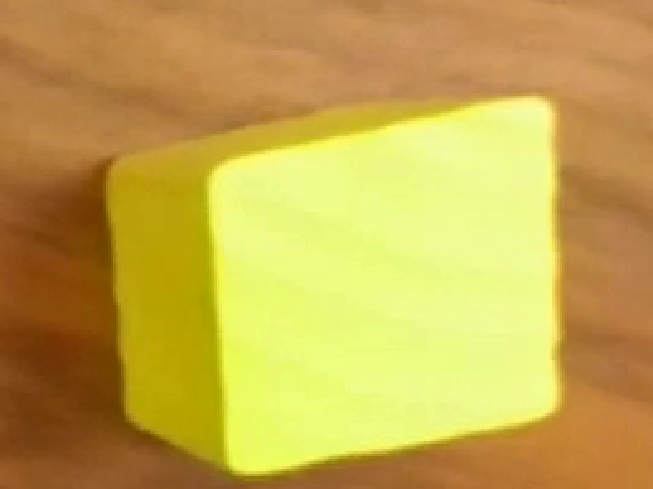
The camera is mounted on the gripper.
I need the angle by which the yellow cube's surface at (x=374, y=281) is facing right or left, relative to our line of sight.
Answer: 22 degrees right
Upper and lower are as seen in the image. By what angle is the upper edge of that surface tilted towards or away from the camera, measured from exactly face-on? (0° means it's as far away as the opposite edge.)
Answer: 7 degrees towards the camera
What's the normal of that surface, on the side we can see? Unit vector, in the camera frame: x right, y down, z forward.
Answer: [0.35, 0.10, -0.93]
